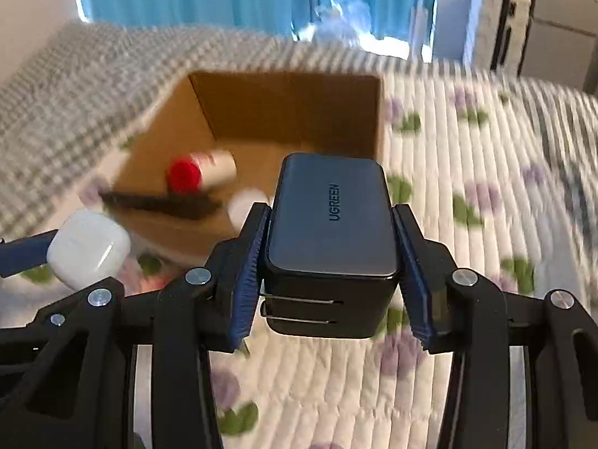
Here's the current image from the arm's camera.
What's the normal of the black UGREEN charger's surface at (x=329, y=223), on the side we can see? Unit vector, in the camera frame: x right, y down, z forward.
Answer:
x=-0.01, y=-0.69, z=-0.73
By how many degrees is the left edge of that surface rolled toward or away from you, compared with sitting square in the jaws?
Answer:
3° toward
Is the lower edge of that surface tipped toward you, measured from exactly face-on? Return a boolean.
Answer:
true
